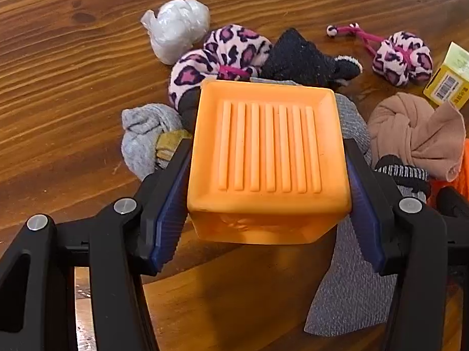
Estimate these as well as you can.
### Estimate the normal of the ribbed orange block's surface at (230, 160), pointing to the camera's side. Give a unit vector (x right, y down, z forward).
[0.04, -0.36, -0.93]

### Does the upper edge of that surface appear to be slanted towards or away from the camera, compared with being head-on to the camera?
away

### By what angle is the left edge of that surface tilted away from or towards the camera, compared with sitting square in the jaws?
towards by 7°

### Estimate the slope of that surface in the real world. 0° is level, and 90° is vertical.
5°

